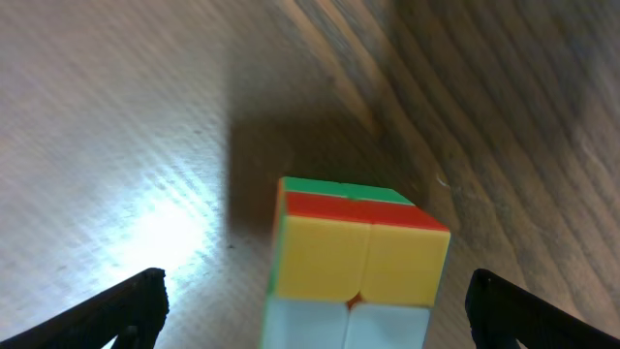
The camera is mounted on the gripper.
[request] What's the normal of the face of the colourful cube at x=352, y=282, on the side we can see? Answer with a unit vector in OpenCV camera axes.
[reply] x=0.08, y=0.18, z=-0.98
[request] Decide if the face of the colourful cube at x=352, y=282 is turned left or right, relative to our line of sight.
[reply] right
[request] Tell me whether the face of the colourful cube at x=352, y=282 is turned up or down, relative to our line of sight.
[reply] down
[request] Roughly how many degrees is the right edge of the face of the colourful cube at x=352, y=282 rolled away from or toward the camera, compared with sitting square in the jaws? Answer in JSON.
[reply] {"direction": "away", "degrees": 5}
